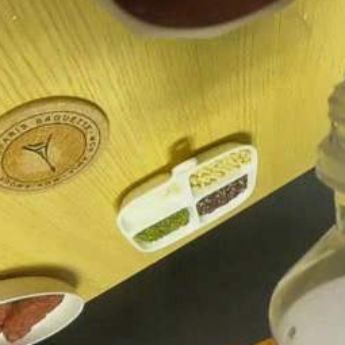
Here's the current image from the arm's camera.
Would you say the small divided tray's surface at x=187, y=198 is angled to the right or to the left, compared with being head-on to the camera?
To the right
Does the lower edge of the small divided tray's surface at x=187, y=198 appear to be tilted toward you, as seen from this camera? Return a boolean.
False
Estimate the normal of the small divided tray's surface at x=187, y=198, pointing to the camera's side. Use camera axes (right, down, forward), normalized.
(0.52, 0.66, -0.54)
